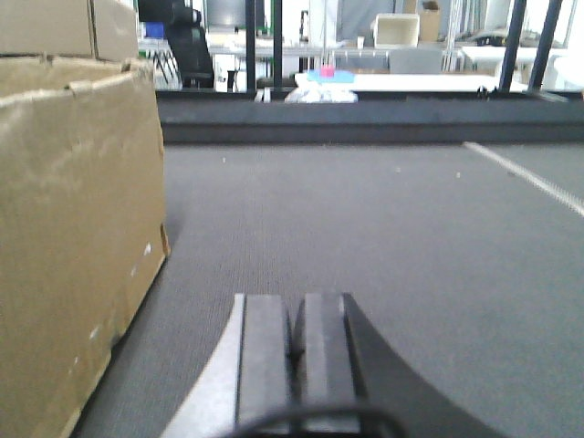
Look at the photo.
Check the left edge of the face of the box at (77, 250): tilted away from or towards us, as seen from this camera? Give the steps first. Normal (right, down, forward): (1.00, 0.03, 0.02)
Result: Towards us.
